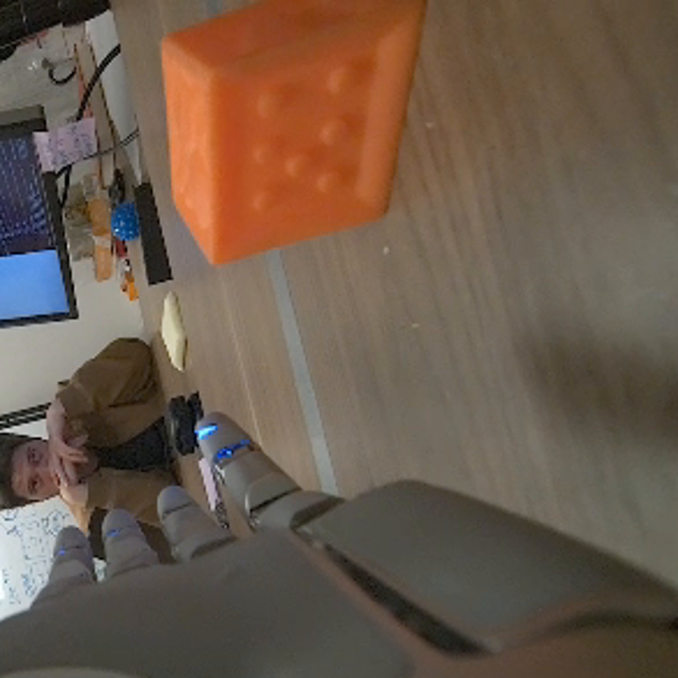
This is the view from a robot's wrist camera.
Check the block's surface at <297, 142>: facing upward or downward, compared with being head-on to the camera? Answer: downward
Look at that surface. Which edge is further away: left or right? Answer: the right edge
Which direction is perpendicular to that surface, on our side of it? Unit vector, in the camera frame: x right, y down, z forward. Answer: (0.45, 0.52, -0.72)
